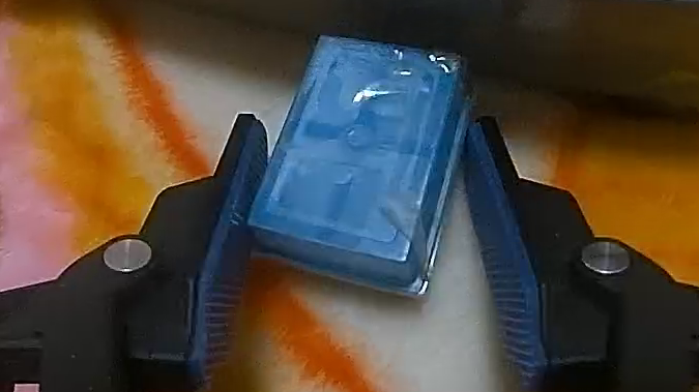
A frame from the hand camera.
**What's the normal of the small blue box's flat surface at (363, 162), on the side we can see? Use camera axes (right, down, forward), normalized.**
[-0.23, -0.30, -0.93]

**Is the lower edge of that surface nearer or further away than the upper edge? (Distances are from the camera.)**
Nearer

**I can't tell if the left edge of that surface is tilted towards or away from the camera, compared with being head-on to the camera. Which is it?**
Away

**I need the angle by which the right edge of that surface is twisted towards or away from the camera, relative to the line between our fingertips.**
12° towards

